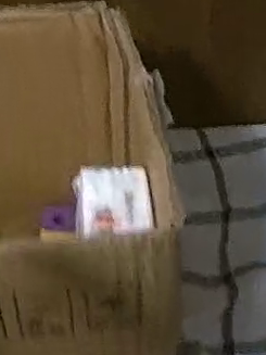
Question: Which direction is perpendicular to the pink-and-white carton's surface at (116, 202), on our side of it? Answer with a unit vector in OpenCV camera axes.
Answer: (0.04, -0.49, -0.87)

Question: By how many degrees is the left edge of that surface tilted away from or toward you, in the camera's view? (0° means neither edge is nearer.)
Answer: 2° toward.

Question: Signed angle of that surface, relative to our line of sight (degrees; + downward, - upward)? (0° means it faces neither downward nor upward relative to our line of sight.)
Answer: -27

